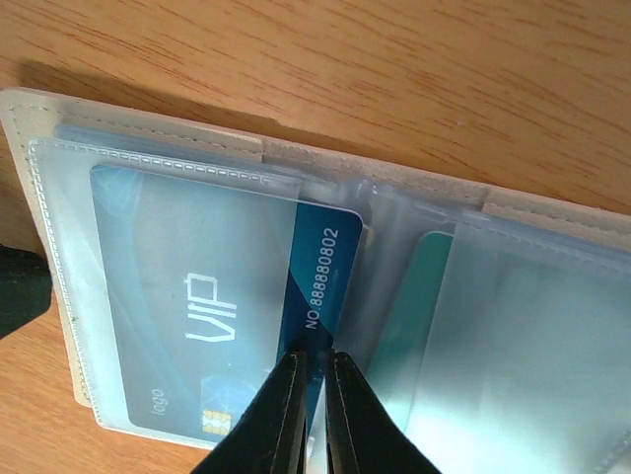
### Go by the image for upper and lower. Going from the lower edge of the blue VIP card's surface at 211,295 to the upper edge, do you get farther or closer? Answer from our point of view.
Closer

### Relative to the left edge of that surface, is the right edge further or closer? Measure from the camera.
Closer

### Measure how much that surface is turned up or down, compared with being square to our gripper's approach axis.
Down by 3 degrees

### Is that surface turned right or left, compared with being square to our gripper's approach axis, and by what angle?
Left by 8 degrees

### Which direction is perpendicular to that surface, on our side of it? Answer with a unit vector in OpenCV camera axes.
[-0.13, 0.49, -0.86]

